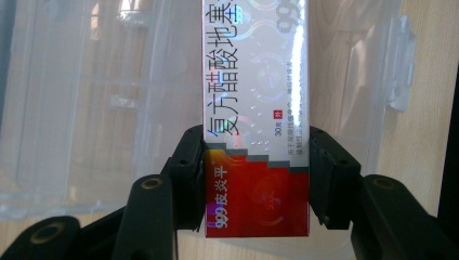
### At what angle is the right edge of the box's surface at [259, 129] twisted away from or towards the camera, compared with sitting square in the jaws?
towards by 2°

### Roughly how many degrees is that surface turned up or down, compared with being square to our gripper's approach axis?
up by 17°

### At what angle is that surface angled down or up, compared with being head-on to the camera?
0°

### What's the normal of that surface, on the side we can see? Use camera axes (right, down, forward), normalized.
x=-0.03, y=0.01, z=-1.00

